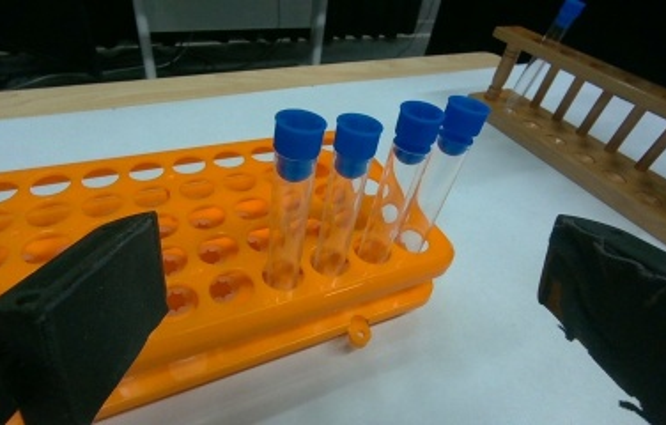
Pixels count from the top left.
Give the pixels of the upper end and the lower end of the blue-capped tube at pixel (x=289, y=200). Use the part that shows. (x=298, y=109) and (x=281, y=289)
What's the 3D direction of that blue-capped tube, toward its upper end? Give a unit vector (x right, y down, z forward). (0.15, -0.74, -0.66)
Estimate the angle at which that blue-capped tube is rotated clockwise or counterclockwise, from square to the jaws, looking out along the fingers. clockwise by 7 deg
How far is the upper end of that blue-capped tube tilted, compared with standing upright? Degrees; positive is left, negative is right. 0
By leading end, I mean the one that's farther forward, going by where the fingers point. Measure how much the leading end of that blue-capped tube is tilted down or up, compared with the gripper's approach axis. down by 66 deg
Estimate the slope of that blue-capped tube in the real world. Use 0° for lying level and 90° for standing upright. 90 deg
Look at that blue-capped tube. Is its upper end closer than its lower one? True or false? true
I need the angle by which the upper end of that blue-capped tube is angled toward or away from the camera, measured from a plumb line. 0 deg
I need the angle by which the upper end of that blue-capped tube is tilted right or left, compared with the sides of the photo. right by 5 deg
